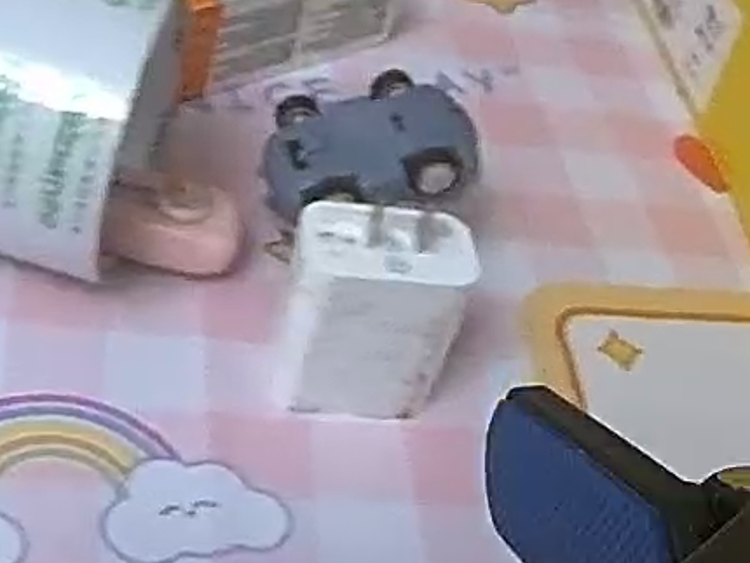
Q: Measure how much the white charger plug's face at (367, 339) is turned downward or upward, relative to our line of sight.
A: 44° down
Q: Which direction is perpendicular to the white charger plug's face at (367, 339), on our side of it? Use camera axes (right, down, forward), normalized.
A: [0.09, 0.66, -0.74]
